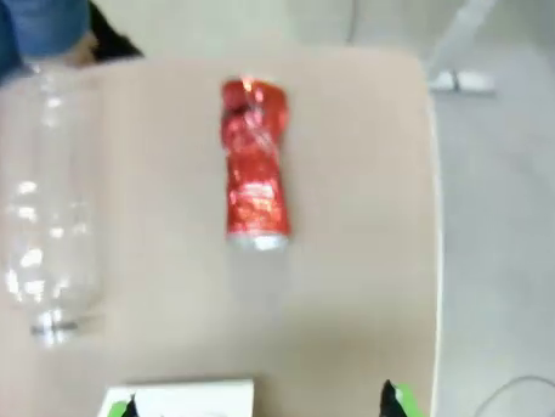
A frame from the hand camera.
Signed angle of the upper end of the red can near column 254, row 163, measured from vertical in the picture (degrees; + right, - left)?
-3
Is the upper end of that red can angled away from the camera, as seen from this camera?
yes
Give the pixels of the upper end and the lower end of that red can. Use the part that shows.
column 249, row 77 and column 258, row 250
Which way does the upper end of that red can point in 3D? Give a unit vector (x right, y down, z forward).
(-0.05, -0.98, 0.19)
